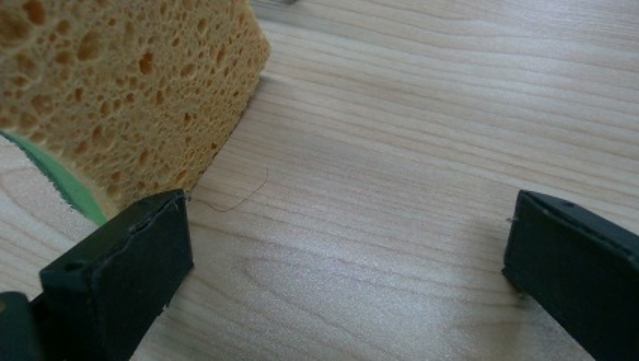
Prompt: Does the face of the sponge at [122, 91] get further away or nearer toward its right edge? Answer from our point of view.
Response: further away

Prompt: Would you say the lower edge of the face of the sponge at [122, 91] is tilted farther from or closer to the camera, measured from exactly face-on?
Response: farther from the camera

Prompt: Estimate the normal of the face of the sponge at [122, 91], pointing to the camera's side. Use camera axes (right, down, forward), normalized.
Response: x=0.90, y=0.36, z=-0.25

